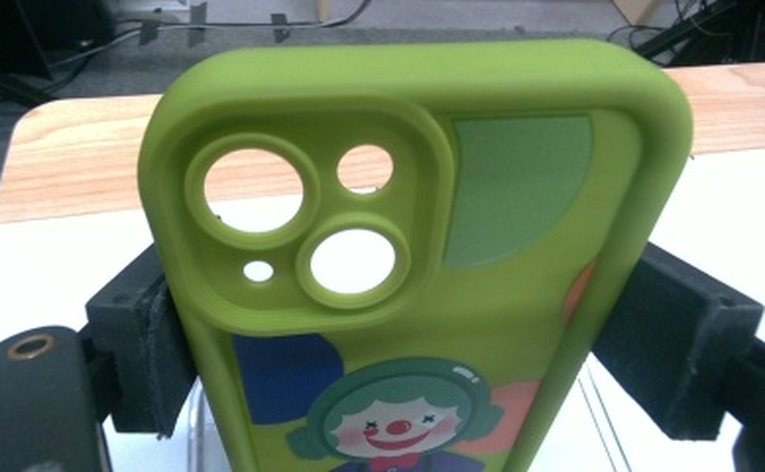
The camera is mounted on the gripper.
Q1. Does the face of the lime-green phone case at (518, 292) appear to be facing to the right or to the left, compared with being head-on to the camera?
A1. To the right

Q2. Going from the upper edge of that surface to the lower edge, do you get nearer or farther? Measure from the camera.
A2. Farther

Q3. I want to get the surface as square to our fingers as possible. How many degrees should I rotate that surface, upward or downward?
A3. Turn it 15 degrees upward

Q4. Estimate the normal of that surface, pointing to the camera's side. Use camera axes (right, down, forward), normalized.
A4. x=0.14, y=0.54, z=-0.83

